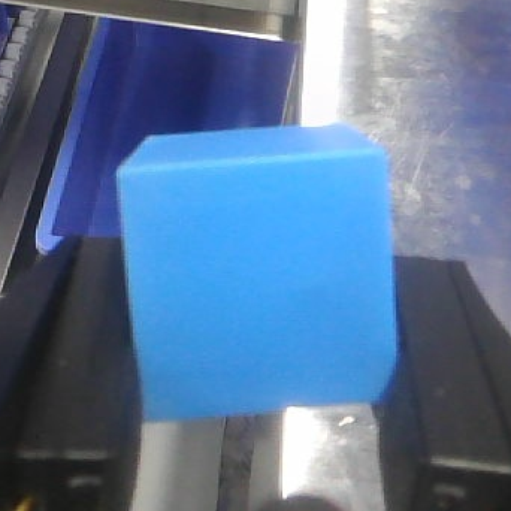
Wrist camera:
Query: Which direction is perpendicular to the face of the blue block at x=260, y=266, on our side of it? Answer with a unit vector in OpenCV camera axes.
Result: [0.06, 0.54, -0.84]
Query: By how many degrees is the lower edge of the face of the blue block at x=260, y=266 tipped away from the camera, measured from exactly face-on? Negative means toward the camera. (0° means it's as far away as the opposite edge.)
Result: 33
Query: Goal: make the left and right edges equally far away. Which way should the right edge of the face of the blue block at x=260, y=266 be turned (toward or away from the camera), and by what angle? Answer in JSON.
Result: {"turn": "toward", "degrees": 5}
